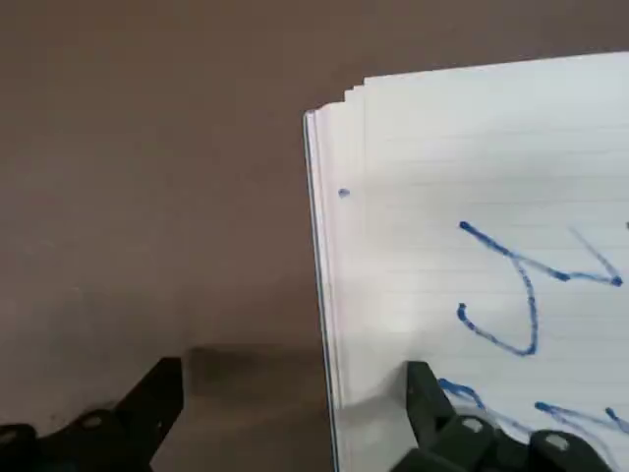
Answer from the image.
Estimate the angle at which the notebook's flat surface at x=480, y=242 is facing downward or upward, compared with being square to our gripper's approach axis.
up by 5 degrees
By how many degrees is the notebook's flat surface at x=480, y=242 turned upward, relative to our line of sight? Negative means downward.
-3
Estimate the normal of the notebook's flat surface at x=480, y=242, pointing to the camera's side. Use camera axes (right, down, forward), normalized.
(-0.12, 0.03, -0.99)
